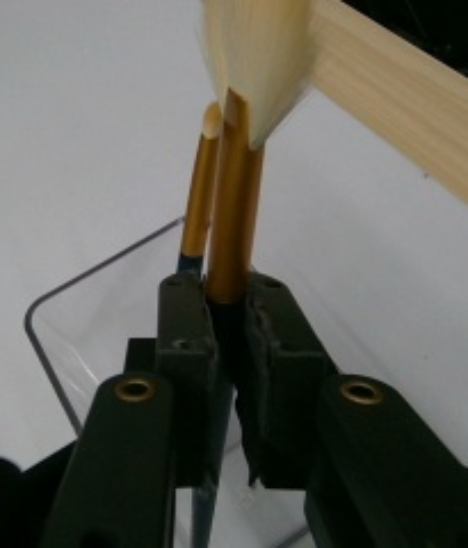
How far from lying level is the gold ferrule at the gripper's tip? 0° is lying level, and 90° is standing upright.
50 deg.
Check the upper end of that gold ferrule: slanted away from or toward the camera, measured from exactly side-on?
Toward.
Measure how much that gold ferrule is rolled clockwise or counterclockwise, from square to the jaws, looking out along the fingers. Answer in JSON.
{"direction": "clockwise", "degrees": 1}
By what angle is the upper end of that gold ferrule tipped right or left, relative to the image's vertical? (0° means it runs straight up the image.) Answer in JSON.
{"direction": "right", "degrees": 4}
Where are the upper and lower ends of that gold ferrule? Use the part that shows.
244,92 and 227,303
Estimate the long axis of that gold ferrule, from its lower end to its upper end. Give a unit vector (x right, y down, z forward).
(0.08, -0.94, -0.34)
